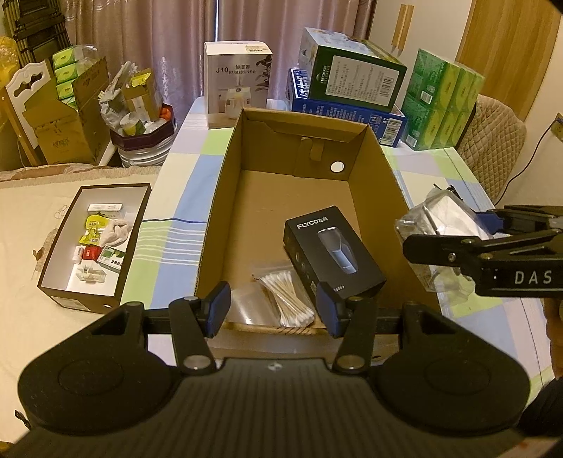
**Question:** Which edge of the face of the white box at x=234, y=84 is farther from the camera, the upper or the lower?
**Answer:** lower

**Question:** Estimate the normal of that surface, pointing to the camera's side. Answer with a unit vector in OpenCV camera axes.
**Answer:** x=0.26, y=0.78, z=-0.57

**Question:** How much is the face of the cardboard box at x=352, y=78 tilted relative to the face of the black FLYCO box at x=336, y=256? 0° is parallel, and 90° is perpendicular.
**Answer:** 87 degrees

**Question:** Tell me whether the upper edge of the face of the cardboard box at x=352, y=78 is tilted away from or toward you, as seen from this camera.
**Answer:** toward

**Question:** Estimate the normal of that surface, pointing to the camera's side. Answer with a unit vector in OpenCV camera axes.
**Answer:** x=0.02, y=0.79, z=-0.61

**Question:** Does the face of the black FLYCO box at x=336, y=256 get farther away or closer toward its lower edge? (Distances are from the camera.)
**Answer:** closer

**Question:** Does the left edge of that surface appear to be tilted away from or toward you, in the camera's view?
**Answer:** toward

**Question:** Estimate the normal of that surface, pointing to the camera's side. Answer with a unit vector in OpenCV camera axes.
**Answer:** x=0.10, y=-0.56, z=-0.82

